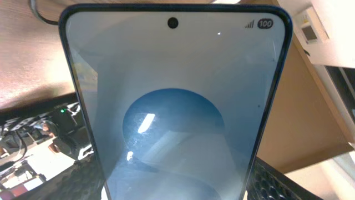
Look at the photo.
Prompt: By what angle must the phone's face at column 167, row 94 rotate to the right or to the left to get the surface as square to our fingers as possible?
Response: Turn it right by 2°.

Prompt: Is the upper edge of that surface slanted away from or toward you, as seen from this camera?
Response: Toward.

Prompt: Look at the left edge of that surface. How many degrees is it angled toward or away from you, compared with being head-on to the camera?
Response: Away by 5°.

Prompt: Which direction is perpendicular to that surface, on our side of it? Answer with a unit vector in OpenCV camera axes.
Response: [-0.03, 0.42, -0.90]

